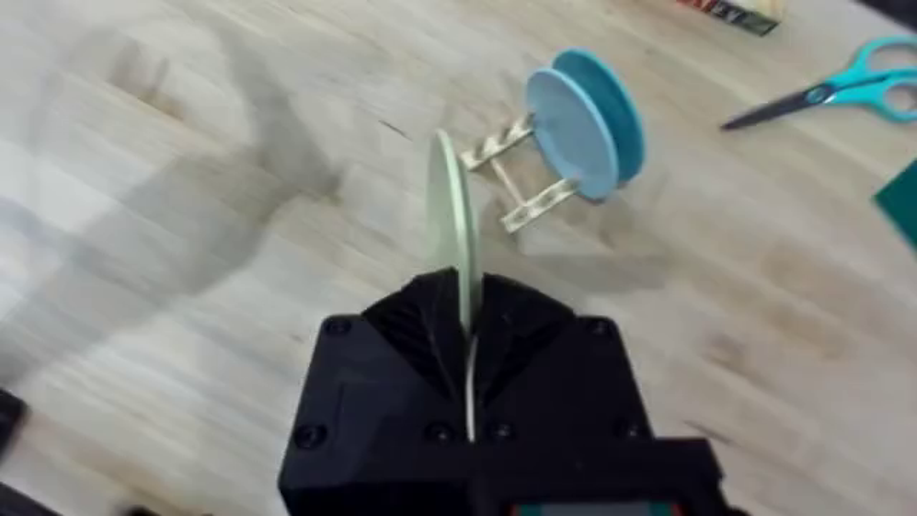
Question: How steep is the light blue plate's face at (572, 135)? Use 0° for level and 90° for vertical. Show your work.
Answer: Normal (right, down, forward): (-0.81, 0.57, -0.15)
Up: (0.00, -0.02, -1.00)
Result: 82 deg

